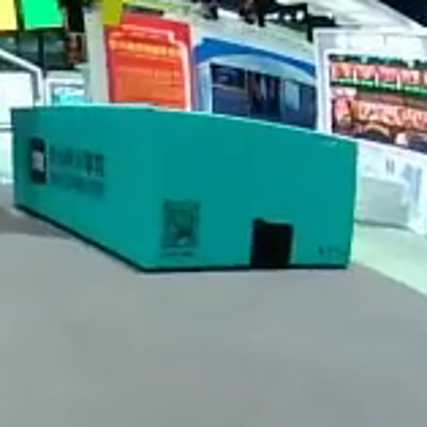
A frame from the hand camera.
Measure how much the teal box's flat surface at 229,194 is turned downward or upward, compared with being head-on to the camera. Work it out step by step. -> Normal (right, down, forward): (0.60, 0.20, -0.77)
Result: 12 degrees downward
